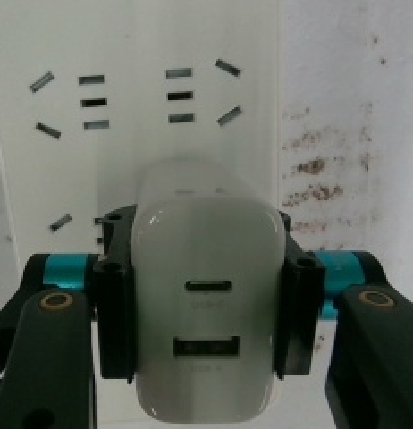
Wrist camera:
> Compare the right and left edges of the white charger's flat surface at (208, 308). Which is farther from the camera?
The right edge.
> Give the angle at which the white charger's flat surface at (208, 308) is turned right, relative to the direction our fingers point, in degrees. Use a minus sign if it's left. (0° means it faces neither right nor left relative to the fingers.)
0
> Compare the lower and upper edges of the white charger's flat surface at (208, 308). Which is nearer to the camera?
The upper edge.
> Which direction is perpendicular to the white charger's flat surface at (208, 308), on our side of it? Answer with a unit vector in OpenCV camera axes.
[0.14, 0.25, -0.96]
